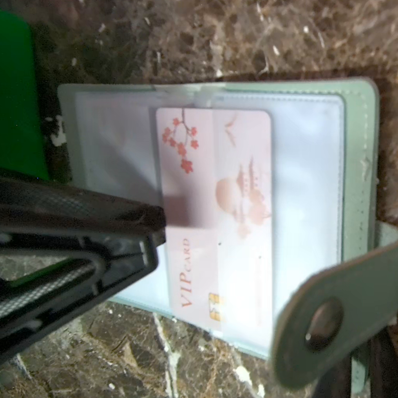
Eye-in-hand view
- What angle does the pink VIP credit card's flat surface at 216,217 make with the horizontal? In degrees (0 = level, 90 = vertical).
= 1 degree
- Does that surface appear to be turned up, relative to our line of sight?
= no
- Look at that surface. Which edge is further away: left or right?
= left
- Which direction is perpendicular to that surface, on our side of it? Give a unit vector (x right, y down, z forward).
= x=-0.76, y=0.18, z=-0.63
